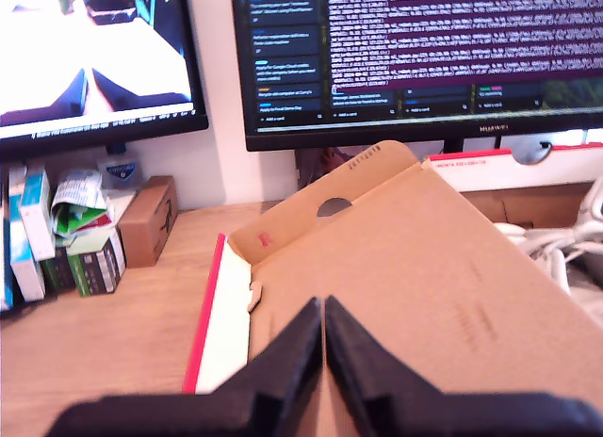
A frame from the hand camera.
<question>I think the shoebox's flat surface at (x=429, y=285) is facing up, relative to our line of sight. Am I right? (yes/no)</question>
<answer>yes</answer>
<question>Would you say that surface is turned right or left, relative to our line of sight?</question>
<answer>left</answer>
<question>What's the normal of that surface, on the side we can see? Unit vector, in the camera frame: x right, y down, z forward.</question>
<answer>[-0.56, -0.75, -0.35]</answer>
